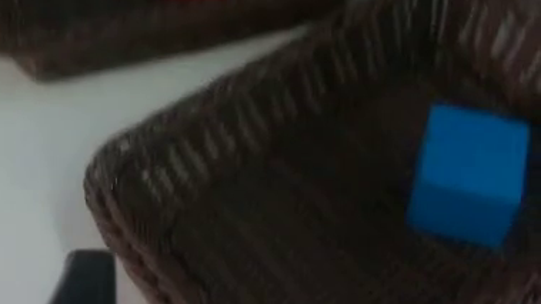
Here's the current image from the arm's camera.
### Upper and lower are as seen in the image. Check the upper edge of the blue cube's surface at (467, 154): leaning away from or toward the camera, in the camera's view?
away

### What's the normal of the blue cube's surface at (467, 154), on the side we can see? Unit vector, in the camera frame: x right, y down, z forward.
[0.03, -0.52, -0.85]

